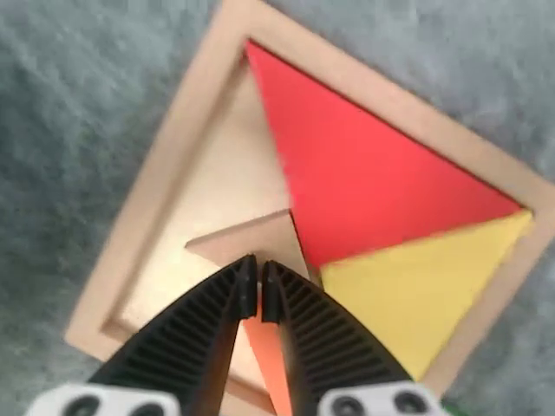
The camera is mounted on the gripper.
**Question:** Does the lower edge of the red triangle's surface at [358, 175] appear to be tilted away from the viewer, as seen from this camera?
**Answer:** yep

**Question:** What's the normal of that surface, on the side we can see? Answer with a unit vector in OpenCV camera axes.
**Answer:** [-0.04, 0.24, -0.97]

